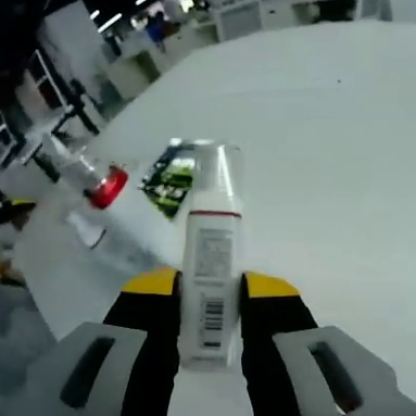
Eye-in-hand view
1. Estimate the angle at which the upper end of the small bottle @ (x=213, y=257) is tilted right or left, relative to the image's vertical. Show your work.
Ends: upper (x=218, y=143); lower (x=206, y=368)
Result: Right by 3 degrees
